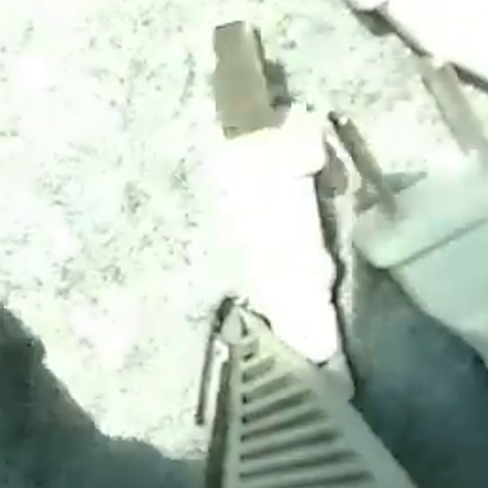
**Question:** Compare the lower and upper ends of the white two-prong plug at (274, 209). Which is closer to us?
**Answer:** The upper end

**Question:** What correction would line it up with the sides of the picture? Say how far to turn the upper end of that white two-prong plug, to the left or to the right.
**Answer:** Turn it 13 degrees to the right

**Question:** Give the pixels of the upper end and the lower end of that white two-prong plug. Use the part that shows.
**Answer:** (231, 22) and (319, 400)

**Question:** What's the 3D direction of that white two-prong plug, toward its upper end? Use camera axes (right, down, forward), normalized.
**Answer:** [-0.21, -0.95, -0.23]

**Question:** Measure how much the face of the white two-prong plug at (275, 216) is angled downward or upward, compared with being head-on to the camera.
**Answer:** 12 degrees downward

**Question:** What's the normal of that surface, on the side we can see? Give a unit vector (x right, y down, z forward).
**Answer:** [-0.02, 0.24, -0.97]

